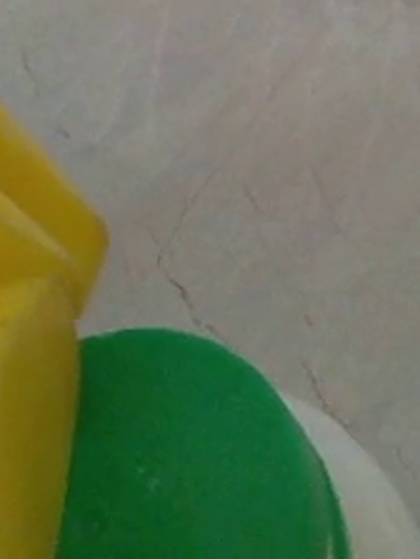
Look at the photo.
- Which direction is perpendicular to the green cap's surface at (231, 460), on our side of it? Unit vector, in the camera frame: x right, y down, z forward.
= (-0.28, -0.55, -0.78)
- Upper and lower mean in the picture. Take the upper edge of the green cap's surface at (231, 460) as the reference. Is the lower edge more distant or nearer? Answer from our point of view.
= nearer
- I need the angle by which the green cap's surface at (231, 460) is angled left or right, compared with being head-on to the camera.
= left by 17°
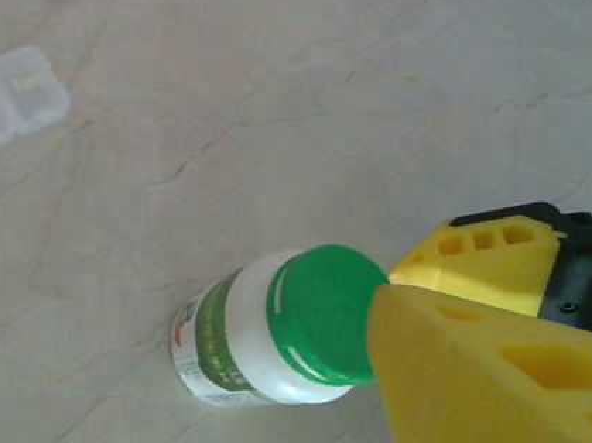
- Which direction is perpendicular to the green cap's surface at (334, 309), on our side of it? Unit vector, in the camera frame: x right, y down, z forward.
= (0.45, -0.35, -0.83)
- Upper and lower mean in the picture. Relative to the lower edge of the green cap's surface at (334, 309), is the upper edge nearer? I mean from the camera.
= no
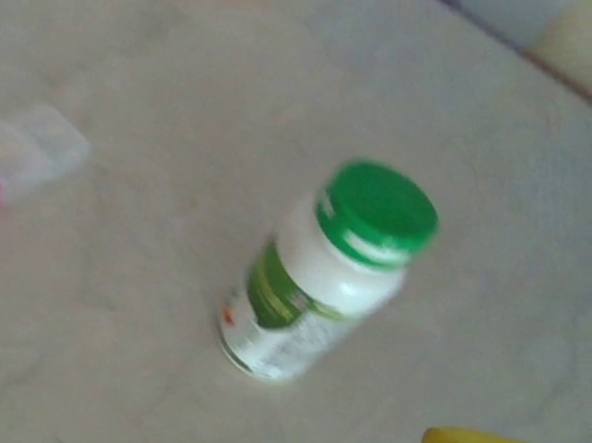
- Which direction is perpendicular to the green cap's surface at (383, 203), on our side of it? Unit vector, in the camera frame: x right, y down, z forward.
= (0.41, -0.64, -0.65)
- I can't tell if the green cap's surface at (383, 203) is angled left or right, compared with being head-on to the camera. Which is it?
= right
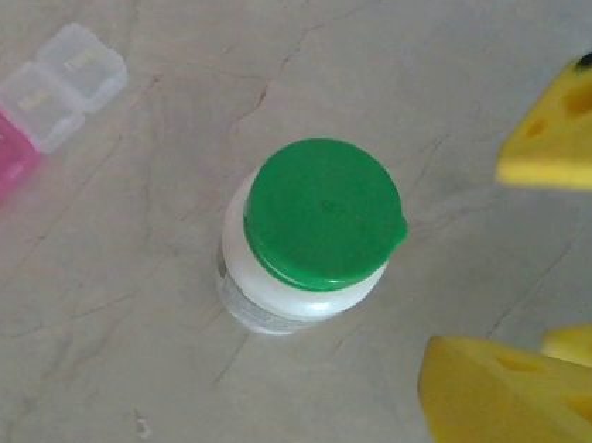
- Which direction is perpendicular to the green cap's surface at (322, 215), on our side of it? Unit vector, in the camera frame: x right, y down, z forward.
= (0.17, -0.31, -0.94)
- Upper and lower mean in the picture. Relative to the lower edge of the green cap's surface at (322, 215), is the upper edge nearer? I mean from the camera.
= no
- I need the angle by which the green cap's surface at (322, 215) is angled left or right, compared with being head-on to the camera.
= right by 13°
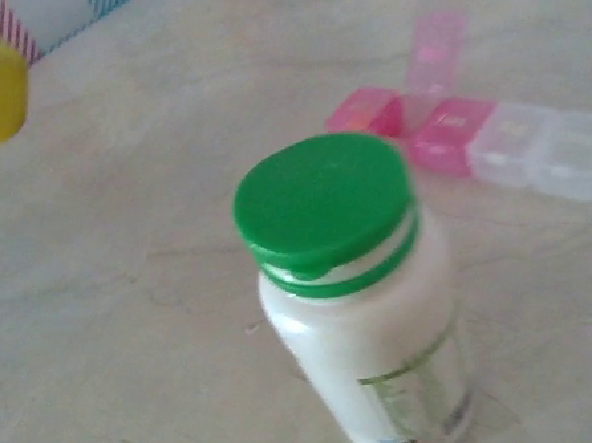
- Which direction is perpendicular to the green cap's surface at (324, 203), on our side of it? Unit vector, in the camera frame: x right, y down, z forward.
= (-0.29, -0.68, -0.67)
